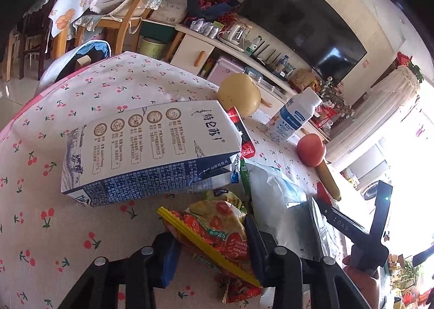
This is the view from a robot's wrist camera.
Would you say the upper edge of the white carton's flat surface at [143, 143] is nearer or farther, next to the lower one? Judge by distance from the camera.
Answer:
Farther
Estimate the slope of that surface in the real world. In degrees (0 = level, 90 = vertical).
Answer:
20°
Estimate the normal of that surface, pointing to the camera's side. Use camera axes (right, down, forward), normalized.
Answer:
[0.21, -0.52, -0.83]
